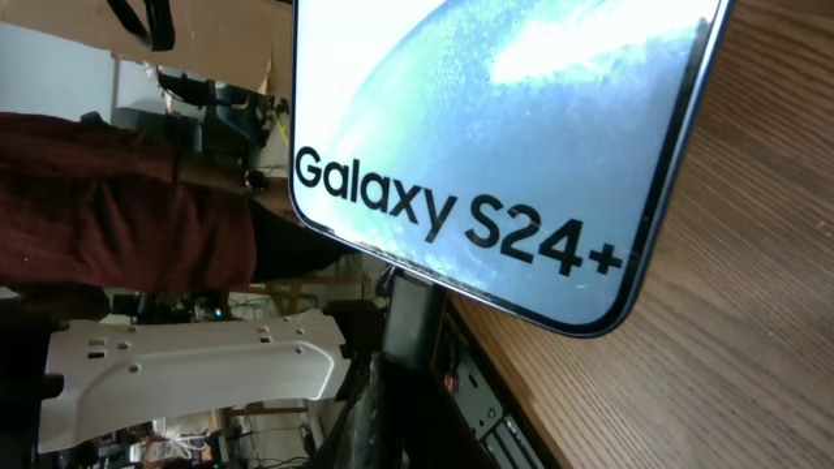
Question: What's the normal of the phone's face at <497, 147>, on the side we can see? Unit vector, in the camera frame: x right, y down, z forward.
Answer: (-0.56, 0.18, -0.81)

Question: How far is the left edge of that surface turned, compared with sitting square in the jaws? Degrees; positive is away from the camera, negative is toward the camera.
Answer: 34

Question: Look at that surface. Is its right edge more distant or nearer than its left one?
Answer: Nearer.

